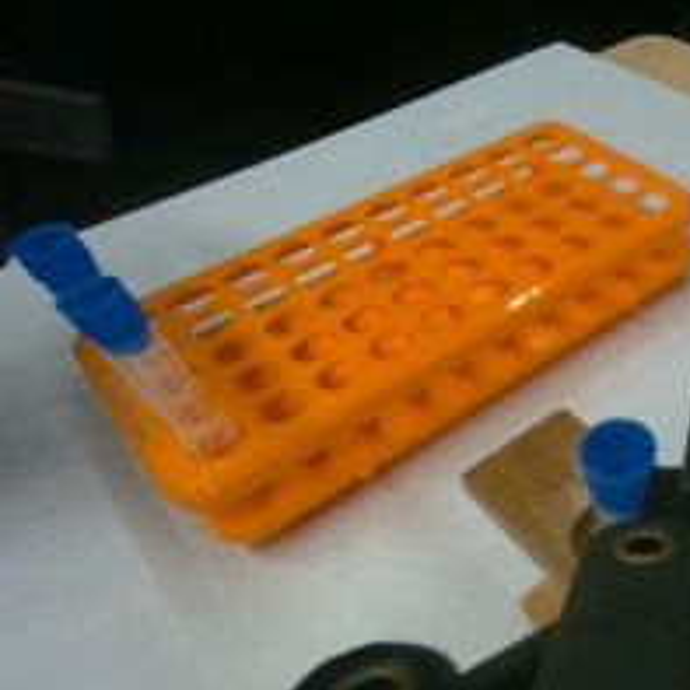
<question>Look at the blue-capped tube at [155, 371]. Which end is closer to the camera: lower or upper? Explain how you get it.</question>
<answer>Ends: lower [223, 451]; upper [79, 282]
Axis, upper to lower (right, down, forward): [0.30, 0.67, 0.68]
Result: The upper end</answer>
